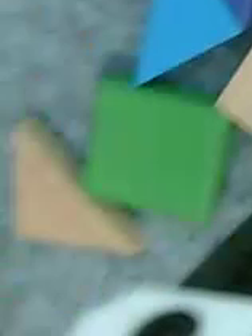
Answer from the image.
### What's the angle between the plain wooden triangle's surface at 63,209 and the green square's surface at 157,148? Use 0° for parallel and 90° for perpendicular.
2°

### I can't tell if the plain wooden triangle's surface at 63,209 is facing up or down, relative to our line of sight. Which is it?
down

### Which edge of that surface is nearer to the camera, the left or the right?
right

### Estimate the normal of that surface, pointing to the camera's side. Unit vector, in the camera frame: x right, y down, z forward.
(-0.47, 0.43, -0.77)

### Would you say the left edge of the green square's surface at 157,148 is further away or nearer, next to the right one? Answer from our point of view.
further away

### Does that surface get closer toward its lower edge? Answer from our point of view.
no

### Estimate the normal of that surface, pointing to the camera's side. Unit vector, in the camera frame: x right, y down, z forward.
(-0.43, 0.43, -0.79)

